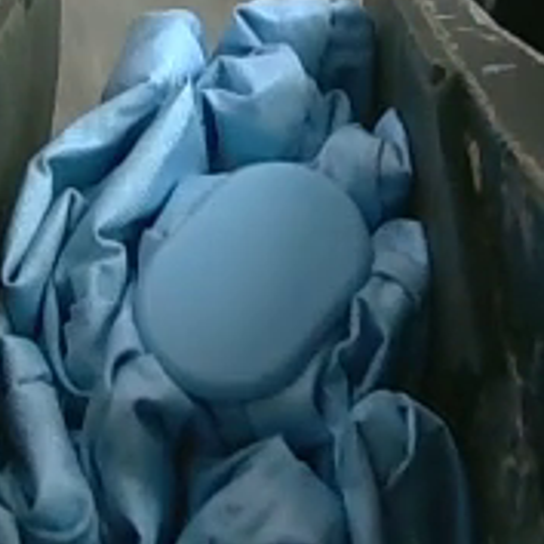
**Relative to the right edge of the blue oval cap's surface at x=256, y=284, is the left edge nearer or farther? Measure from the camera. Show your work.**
Normal (right, down, forward): (0.15, -0.28, -0.95)
Result: nearer

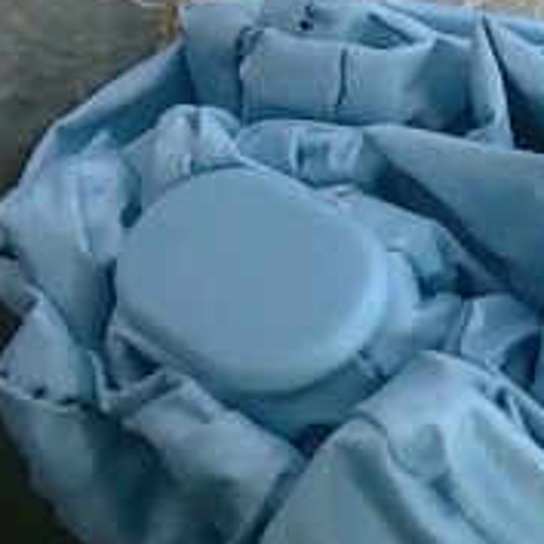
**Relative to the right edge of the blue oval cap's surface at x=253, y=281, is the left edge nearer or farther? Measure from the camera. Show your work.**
Normal (right, down, forward): (-0.25, -0.44, -0.86)
Result: farther

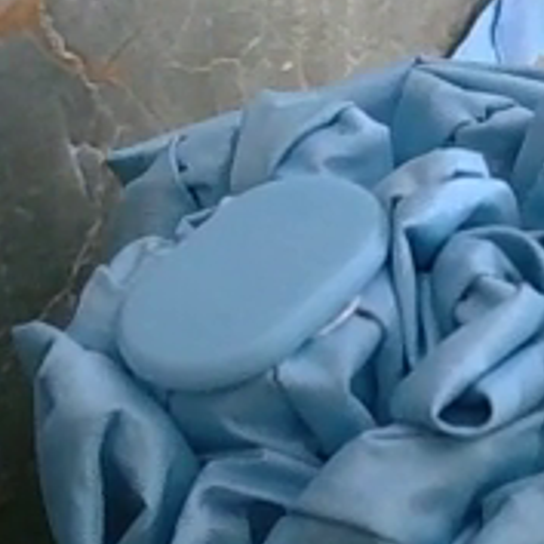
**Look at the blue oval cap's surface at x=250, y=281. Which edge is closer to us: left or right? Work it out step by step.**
Normal (right, down, forward): (-0.21, -0.72, -0.66)
Result: the right edge

